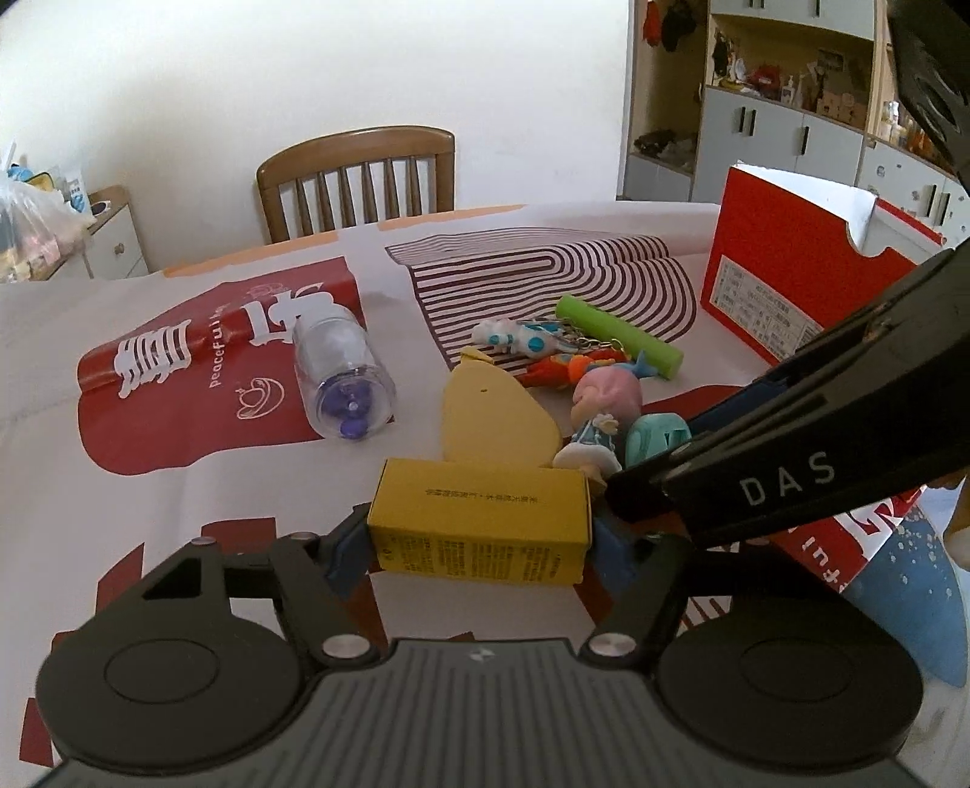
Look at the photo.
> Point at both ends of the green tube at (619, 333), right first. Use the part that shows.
(681, 364) and (557, 304)
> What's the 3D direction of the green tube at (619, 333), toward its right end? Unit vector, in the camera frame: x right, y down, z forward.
[0.72, 0.45, -0.53]
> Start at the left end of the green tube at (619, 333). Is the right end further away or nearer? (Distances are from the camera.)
nearer
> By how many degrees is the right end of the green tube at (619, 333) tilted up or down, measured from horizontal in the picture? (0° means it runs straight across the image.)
25 deg down
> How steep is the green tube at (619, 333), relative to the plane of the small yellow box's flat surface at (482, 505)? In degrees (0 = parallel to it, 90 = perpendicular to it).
1 deg
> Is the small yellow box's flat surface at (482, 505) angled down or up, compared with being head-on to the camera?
up
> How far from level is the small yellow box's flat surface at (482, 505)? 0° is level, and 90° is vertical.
1 deg
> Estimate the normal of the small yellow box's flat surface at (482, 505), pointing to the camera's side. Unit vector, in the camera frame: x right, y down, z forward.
[0.01, -0.75, -0.66]
